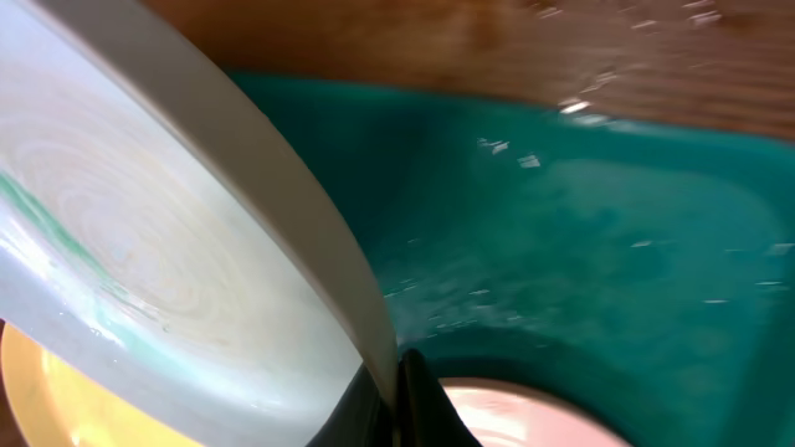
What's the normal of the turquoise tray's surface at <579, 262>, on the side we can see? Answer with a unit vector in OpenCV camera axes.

x=-0.27, y=0.23, z=-0.93

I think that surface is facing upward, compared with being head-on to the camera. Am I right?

No

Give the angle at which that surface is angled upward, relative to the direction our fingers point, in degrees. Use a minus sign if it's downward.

10

